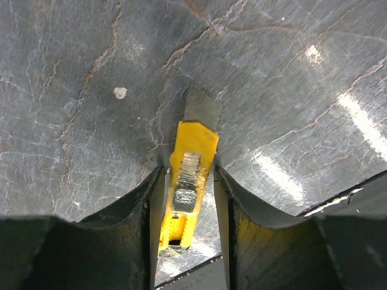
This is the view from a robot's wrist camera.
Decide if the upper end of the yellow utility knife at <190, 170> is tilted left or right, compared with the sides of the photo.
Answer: right
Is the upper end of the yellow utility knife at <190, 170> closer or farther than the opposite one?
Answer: closer
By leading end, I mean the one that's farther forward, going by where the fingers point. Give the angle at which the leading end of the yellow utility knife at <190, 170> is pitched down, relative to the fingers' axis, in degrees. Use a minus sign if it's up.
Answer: -73
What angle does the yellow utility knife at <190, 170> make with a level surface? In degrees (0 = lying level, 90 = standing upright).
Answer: 2 degrees
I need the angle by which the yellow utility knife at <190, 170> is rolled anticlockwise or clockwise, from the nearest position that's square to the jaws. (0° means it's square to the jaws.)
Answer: clockwise by 10 degrees
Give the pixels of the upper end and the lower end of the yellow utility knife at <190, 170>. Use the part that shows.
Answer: <207, 88> and <171, 256>
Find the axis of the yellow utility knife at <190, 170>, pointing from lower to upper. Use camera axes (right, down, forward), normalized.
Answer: (0.17, -0.82, -0.54)
